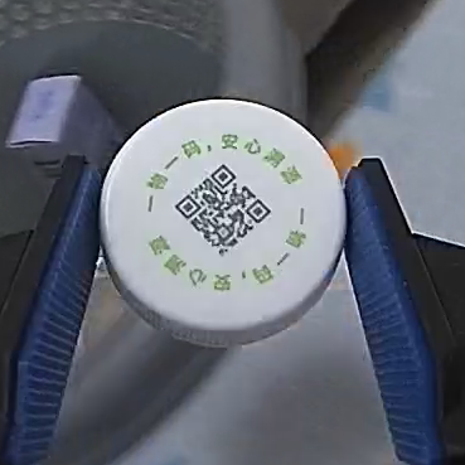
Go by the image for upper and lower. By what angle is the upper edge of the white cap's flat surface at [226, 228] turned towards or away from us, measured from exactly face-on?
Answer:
14° away
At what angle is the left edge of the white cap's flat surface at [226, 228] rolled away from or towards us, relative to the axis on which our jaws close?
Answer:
1° towards
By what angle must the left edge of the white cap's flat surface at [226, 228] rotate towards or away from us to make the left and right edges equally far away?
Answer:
turn it 1° away from us
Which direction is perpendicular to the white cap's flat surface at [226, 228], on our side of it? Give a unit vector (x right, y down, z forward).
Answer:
(0.03, -0.24, -0.97)
